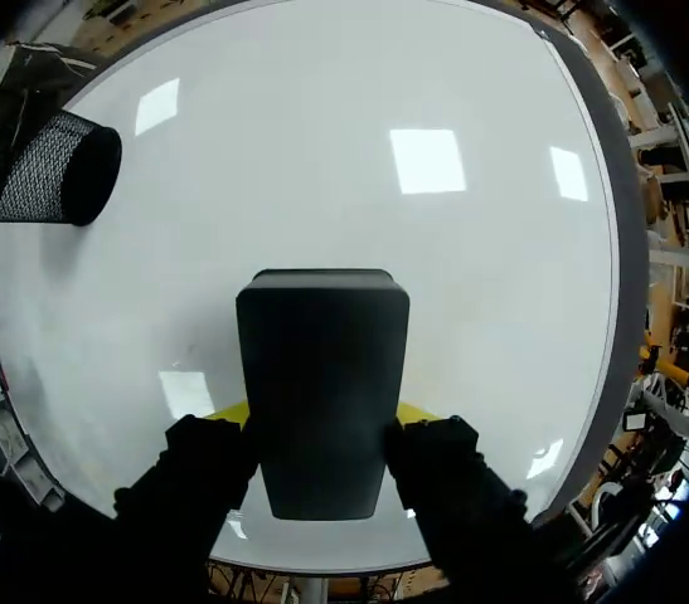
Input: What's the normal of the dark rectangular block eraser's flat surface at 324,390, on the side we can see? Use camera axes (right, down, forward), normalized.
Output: [0.09, 0.21, -0.97]
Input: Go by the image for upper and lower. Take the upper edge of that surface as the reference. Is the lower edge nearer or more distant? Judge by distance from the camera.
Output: More distant
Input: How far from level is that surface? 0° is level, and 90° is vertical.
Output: 4 deg
